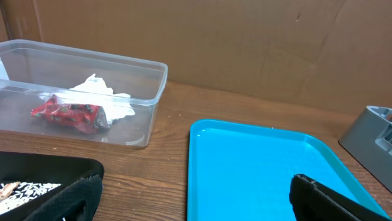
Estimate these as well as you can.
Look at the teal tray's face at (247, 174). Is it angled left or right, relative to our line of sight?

Right.

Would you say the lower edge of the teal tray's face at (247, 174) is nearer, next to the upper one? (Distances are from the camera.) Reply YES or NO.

YES

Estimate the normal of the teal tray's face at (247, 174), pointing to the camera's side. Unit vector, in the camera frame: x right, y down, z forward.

x=0.18, y=-0.85, z=-0.50

